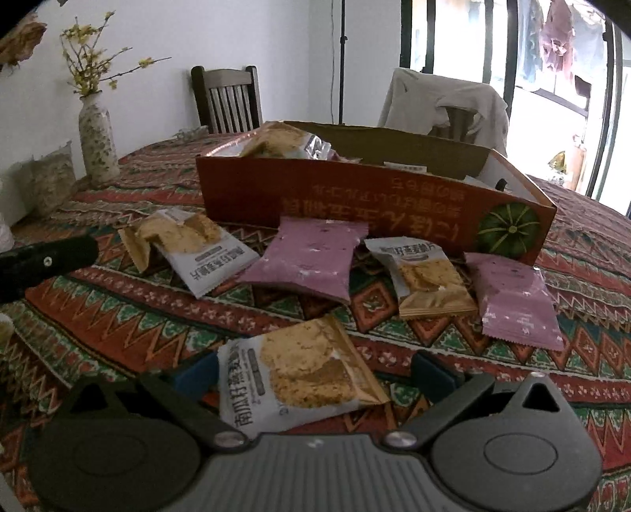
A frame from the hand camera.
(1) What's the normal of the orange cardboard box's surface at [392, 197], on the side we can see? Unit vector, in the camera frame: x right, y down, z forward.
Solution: [-0.27, 0.59, -0.76]
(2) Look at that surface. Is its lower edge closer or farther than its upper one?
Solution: Farther
